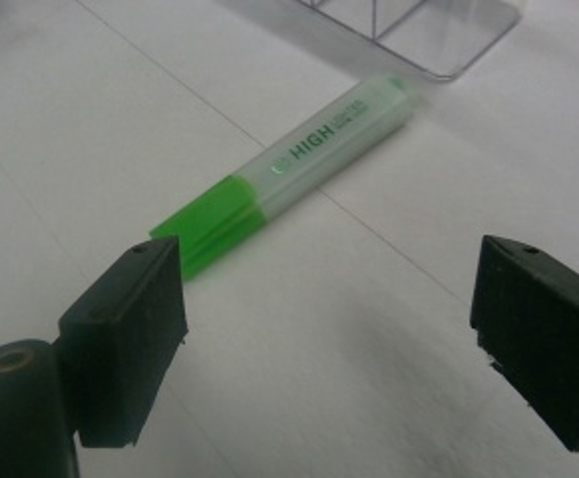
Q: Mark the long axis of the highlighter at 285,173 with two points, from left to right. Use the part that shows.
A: 167,258 and 410,83
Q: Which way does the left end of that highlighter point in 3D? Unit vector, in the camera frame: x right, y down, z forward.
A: (-0.79, 0.59, -0.16)
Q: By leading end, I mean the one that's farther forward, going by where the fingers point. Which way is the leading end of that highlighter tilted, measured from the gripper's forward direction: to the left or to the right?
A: Right
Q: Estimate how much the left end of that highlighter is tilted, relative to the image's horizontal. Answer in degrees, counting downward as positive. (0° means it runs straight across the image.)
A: 36
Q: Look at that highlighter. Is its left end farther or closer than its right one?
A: Closer
